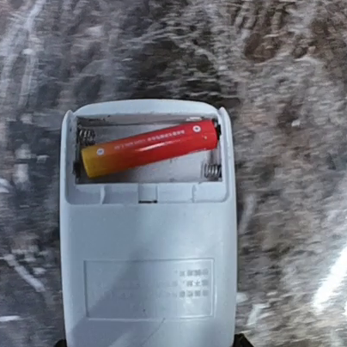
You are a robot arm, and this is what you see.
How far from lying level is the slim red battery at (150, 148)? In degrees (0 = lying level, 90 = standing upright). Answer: 29 degrees
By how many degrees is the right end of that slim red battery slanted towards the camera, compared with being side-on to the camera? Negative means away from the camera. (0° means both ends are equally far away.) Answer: -5
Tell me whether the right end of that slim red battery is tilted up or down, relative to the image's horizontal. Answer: up
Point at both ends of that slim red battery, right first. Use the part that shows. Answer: (217, 132) and (83, 165)
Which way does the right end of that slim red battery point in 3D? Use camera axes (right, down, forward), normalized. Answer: [0.96, -0.24, 0.14]
